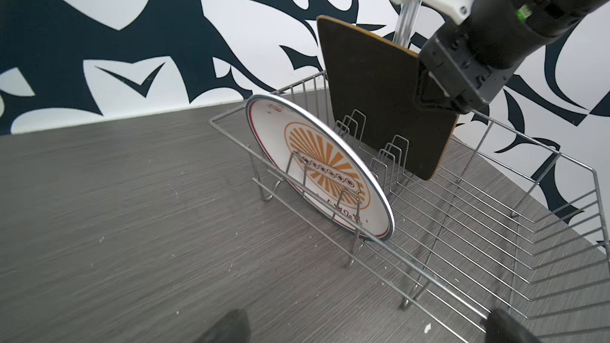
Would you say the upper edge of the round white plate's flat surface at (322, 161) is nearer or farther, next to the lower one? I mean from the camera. nearer
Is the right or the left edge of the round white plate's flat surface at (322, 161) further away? left
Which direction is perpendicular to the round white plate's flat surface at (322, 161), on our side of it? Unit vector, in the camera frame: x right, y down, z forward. (-0.66, 0.68, -0.32)
